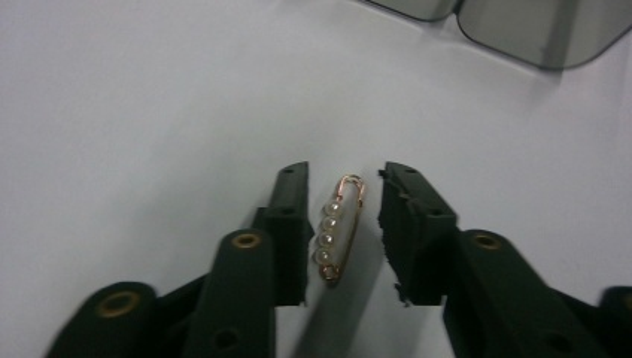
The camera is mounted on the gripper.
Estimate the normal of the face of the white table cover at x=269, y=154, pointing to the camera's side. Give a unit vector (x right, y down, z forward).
[0.04, -0.39, -0.92]

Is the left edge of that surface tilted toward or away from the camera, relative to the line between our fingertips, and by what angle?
Toward by 2 deg.

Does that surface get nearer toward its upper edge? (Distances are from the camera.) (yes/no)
No.

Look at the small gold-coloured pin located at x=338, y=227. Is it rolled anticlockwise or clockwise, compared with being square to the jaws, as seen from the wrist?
Clockwise.

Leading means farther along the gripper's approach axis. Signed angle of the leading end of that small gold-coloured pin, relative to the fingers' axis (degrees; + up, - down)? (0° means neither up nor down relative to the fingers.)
48

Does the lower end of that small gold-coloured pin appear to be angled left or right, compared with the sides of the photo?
Left.

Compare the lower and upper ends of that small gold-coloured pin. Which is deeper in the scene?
Upper.

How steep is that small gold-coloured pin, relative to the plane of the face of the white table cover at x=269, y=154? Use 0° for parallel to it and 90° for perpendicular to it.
1 deg.

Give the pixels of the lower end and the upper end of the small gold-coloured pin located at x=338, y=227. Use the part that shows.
x=322, y=282 and x=353, y=174

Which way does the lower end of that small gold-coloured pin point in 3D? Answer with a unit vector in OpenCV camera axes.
[-0.29, 0.87, -0.40]

